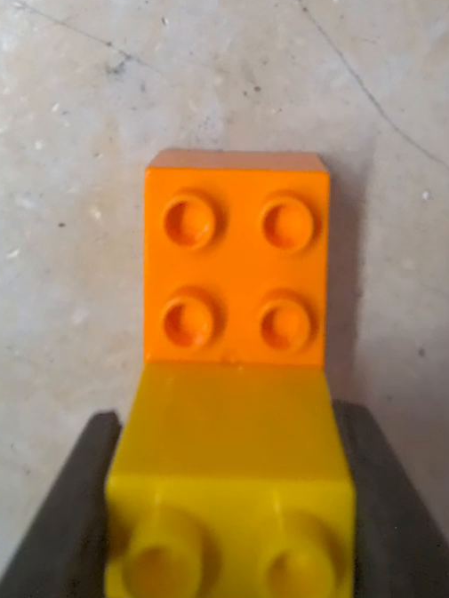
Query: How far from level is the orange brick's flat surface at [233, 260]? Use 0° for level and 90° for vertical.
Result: 7 deg.
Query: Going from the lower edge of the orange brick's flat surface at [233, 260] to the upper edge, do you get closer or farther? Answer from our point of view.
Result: Closer.
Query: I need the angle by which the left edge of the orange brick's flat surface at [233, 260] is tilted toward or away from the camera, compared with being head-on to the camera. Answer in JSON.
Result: {"direction": "none", "degrees": 0}
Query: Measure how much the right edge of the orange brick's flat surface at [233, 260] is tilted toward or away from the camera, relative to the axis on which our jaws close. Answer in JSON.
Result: {"direction": "toward", "degrees": 1}
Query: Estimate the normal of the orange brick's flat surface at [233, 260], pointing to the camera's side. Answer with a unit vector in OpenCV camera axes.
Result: [-0.02, 0.25, -0.97]
